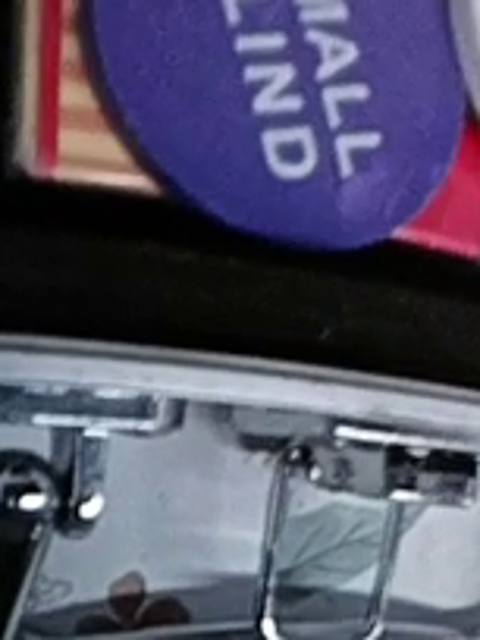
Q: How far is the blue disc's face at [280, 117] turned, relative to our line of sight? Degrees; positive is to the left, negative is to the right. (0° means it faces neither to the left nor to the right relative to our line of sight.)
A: -32
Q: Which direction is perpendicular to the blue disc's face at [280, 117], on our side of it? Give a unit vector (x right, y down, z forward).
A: x=0.49, y=-0.06, z=-0.87
